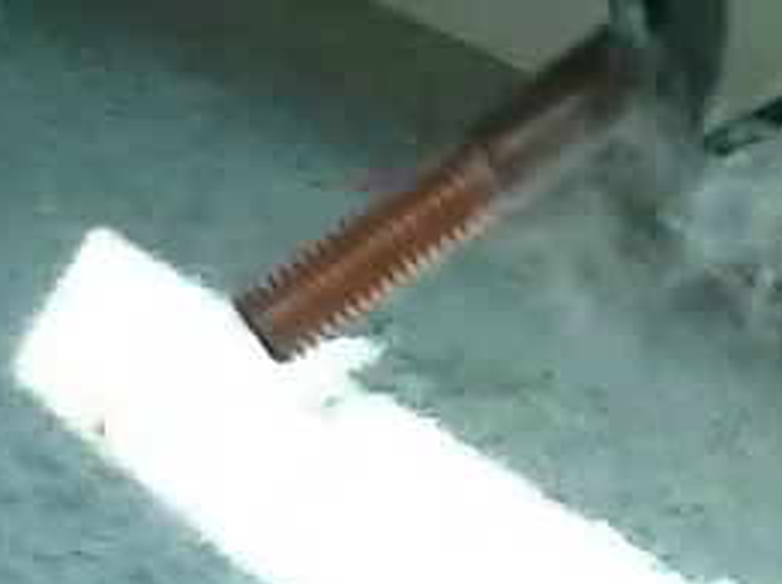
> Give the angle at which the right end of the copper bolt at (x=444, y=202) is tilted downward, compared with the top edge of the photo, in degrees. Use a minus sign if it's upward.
-36
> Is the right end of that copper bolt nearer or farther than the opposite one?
farther
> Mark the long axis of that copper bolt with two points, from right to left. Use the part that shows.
(x=639, y=61) and (x=258, y=337)
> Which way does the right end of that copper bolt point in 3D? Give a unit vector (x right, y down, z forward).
(0.81, -0.57, 0.15)
